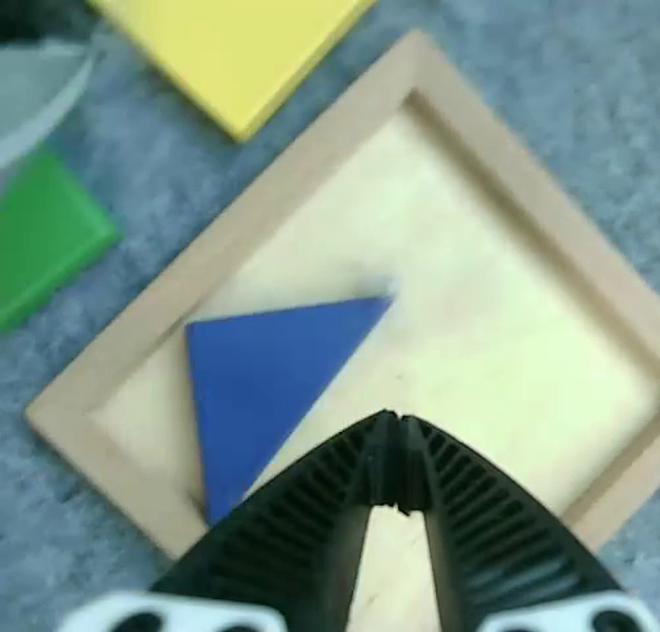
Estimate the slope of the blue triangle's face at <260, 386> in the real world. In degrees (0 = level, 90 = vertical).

1 deg

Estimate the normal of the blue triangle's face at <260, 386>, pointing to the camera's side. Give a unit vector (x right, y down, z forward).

[-0.07, 0.02, -1.00]

